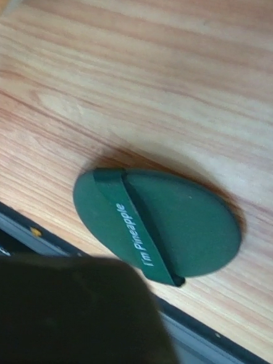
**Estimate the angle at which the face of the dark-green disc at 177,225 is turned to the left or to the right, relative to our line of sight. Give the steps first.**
Normal (right, down, forward): x=-0.12, y=0.62, z=-0.78
Result: Left by 7°.

